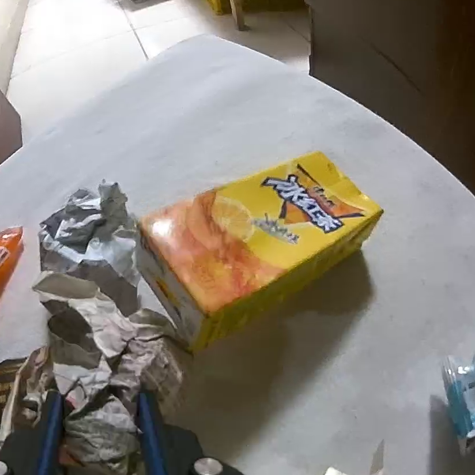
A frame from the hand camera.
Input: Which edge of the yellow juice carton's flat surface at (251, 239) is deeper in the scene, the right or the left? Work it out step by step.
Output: Normal (right, down, forward): x=0.23, y=-0.64, z=-0.73
Result: right
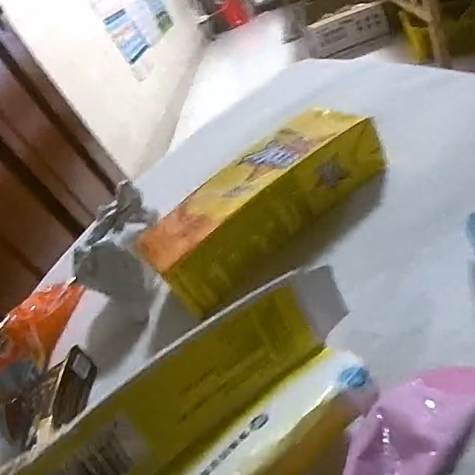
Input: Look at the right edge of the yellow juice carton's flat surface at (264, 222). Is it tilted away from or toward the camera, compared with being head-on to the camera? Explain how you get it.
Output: Normal (right, down, forward): x=0.40, y=0.23, z=-0.89
Result: away
